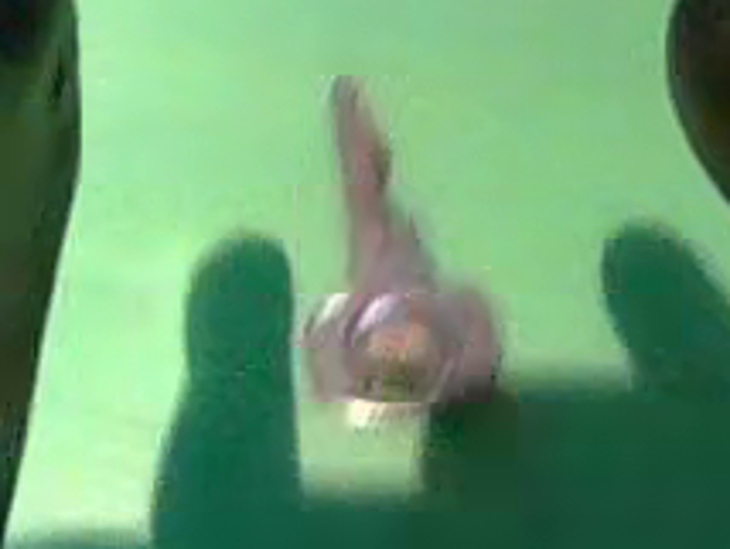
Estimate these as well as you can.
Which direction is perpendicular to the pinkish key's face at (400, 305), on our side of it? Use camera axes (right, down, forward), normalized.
[0.04, -0.35, -0.94]
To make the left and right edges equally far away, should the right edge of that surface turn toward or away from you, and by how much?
Turn it 4 degrees toward me.
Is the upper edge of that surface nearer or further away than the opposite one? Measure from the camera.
Further away.
